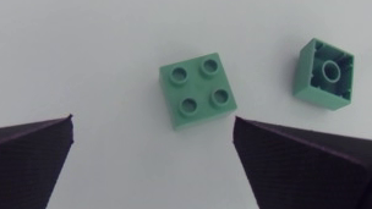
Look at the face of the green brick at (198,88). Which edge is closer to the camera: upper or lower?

The lower edge.

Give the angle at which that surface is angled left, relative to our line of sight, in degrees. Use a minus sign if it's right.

-7

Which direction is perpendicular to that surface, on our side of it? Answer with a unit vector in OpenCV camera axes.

x=0.07, y=-0.20, z=-0.98

